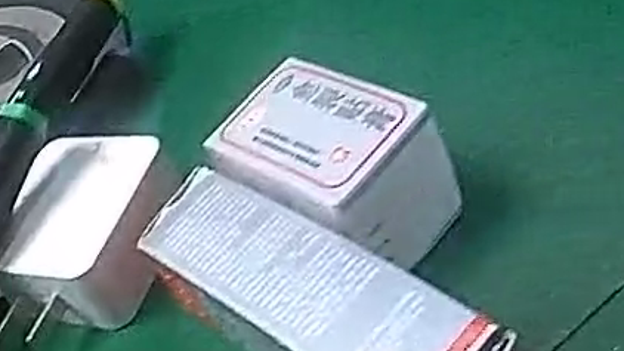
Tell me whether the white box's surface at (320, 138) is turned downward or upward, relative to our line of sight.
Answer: up
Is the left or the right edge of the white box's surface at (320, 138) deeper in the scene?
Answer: left
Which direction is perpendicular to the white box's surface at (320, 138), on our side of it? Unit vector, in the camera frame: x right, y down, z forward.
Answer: (-0.35, -0.66, -0.66)
